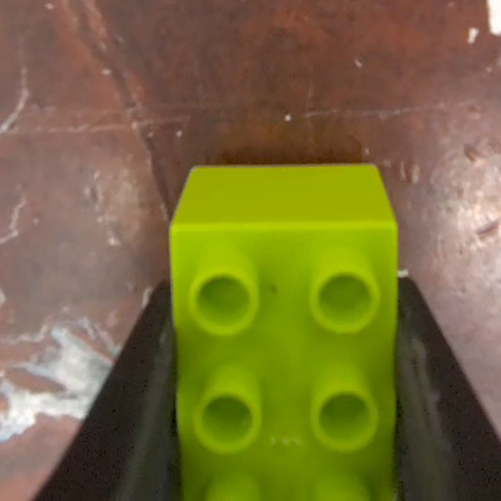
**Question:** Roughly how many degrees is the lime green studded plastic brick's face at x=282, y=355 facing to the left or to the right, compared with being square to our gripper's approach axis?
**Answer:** To the left by 1 degree

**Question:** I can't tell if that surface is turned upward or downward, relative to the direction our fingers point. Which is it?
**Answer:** Upward

